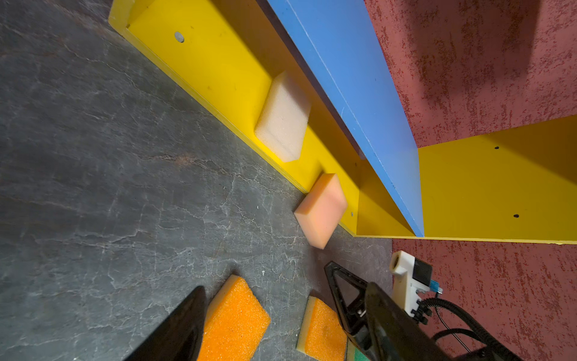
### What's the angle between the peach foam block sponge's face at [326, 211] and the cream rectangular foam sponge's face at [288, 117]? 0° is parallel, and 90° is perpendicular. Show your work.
Normal (right, down, forward): (0.69, -0.01, -0.72)
Other normal: (0.74, -0.14, -0.66)
Result: 9 degrees

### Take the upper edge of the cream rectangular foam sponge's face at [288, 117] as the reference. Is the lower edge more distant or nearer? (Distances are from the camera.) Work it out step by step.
Normal (right, down, forward): (0.74, -0.14, -0.66)
Result: nearer

